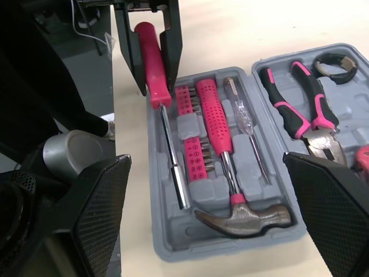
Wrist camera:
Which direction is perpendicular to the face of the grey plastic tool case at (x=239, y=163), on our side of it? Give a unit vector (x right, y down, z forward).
[-0.15, -0.55, -0.82]
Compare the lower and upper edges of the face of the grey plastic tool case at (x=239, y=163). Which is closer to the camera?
Lower.
